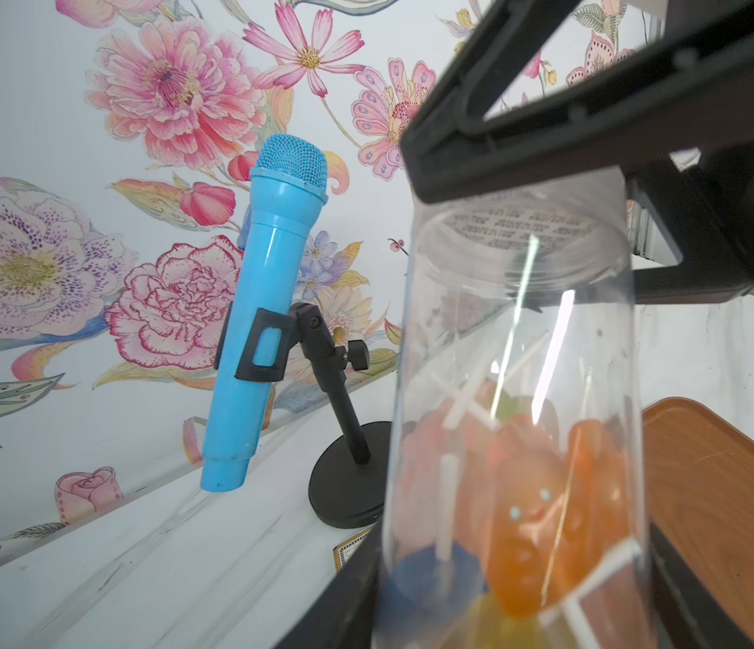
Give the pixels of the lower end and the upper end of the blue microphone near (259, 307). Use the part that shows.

(217, 492) and (299, 138)

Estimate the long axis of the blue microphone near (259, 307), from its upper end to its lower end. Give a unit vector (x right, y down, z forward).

(-0.21, 0.98, 0.05)

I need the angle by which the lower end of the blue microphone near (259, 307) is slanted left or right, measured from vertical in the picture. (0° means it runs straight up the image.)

Left by 13°.

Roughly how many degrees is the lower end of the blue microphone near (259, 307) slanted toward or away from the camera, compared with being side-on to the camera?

Away by 4°.

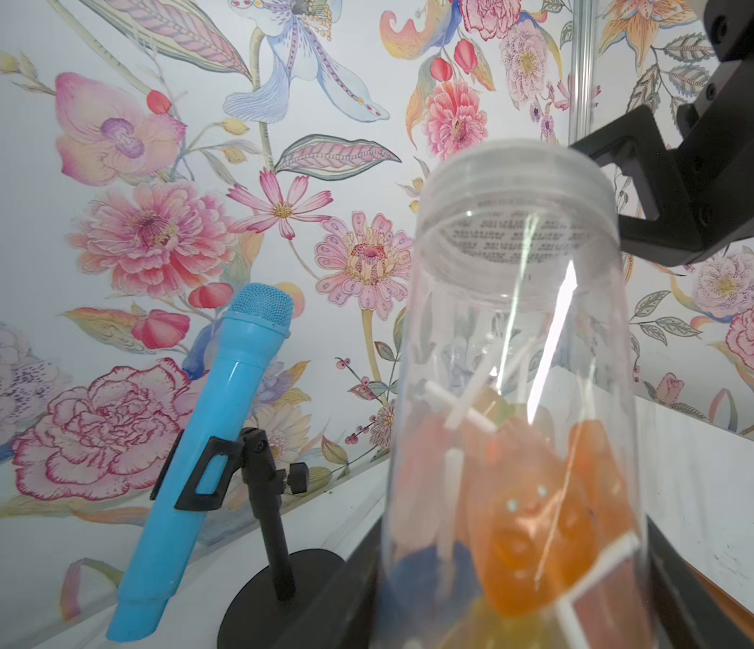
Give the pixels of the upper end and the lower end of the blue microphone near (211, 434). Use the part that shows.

(273, 287) and (124, 641)

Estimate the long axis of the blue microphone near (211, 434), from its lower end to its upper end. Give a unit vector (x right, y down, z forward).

(0.28, -0.93, 0.23)

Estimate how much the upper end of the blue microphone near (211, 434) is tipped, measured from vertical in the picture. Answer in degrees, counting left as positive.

-23

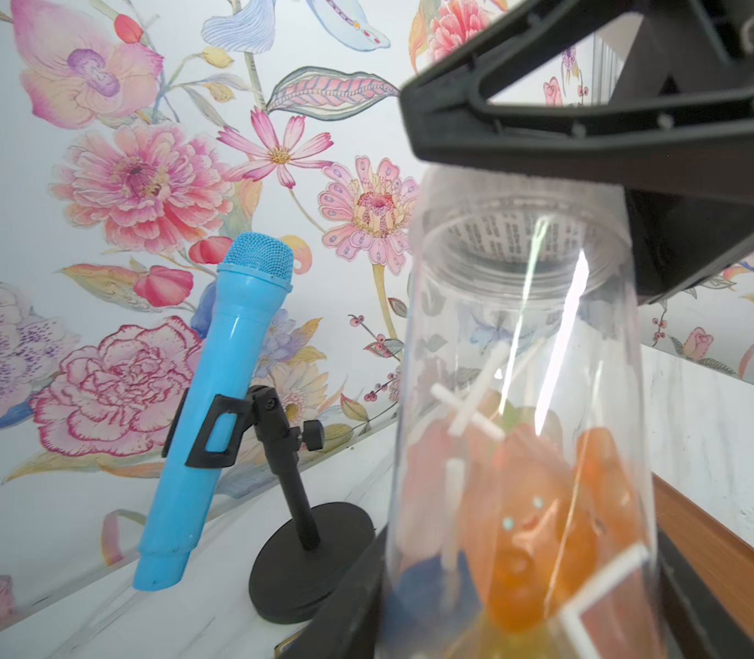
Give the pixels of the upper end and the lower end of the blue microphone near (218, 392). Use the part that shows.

(268, 236) and (156, 590)

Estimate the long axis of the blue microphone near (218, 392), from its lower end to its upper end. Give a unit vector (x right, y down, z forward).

(0.23, -0.97, 0.10)

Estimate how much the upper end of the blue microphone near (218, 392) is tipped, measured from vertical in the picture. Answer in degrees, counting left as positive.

-18

